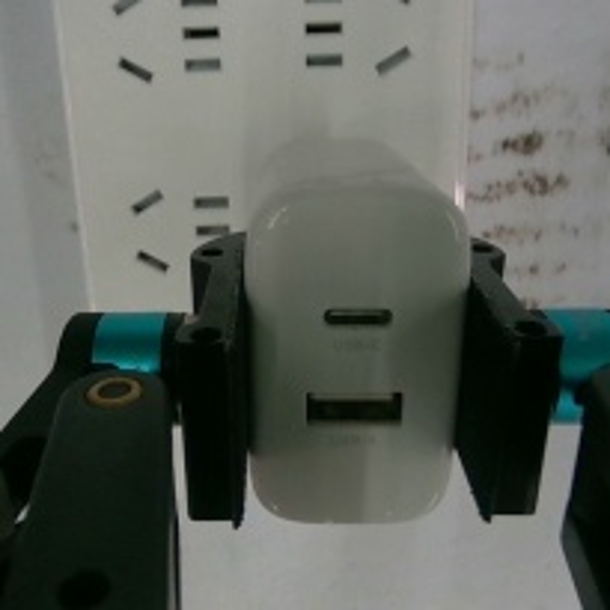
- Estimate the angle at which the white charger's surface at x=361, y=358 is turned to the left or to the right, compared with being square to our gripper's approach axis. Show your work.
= Normal (right, down, forward): (0.04, 0.36, -0.93)
Fingers: (-0.05, -0.38, 0.92)
Result: To the left by 1°
